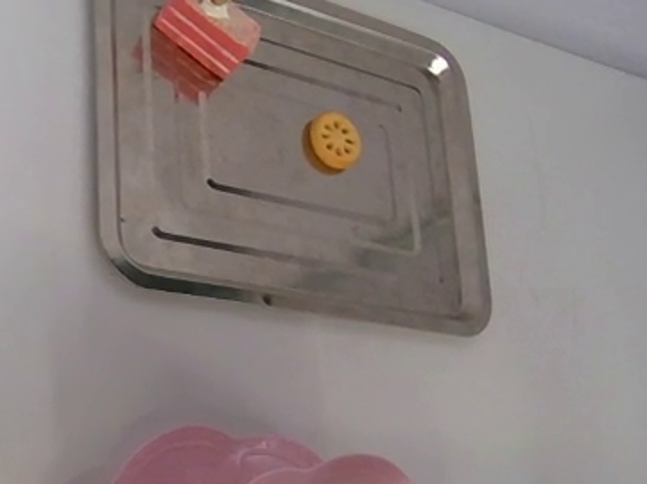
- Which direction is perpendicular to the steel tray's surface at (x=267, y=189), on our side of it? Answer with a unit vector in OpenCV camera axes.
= (0.64, -0.35, -0.68)
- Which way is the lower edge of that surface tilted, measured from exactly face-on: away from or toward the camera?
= Toward.
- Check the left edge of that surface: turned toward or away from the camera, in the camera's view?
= Toward.
